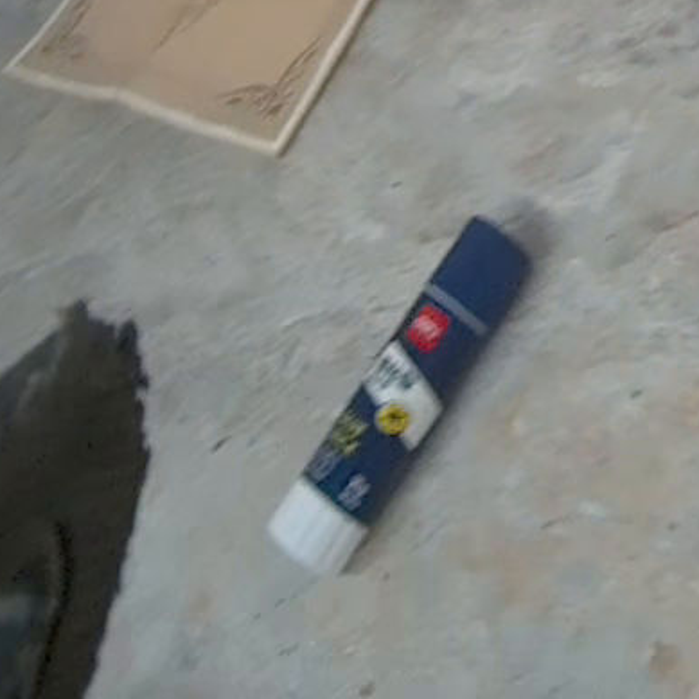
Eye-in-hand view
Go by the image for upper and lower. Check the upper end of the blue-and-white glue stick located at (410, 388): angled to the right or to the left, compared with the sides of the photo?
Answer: To the right
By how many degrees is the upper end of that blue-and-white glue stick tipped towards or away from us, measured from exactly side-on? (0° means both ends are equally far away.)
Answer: 1 degree away from us
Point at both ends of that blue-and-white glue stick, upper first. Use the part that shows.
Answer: (507, 233) and (299, 564)
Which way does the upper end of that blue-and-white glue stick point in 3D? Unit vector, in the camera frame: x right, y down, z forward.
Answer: (0.58, -0.81, 0.02)
